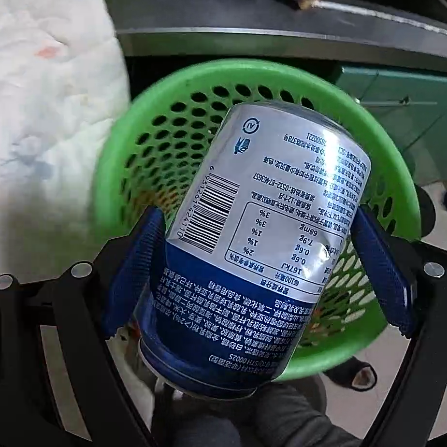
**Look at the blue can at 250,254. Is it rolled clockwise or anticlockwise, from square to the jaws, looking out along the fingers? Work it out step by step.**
Ends: upper 309,109; lower 185,392
Axis, lower to upper (right, down, forward): [0.41, -0.91, 0.04]
Fingers: [0.09, -0.55, 0.83]
Result: clockwise

